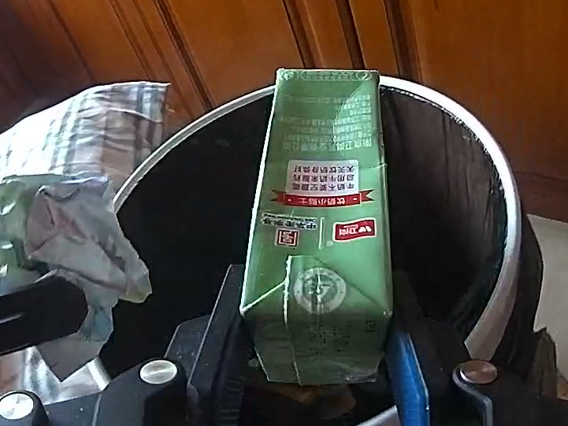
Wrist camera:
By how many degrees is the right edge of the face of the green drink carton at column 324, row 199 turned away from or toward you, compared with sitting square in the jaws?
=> 2° toward.
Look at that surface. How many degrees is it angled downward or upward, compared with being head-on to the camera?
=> 38° up.
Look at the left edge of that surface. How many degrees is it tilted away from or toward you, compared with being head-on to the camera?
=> 1° away.
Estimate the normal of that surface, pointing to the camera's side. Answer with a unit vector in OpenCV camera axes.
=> x=-0.08, y=-0.59, z=-0.81
